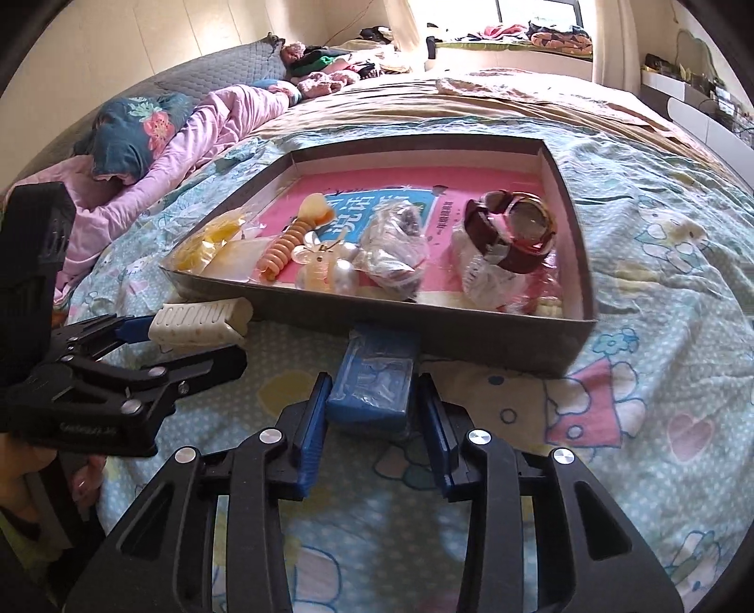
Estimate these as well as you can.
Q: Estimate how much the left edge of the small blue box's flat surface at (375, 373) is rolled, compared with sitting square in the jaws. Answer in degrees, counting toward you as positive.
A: -2
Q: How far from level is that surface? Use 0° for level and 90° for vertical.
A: 12°
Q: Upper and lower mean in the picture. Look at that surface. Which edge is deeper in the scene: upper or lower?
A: the upper edge
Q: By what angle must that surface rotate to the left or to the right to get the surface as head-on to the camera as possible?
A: turn it to the right by 2°
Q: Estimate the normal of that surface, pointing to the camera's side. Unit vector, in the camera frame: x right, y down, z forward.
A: [-0.02, -0.69, -0.73]
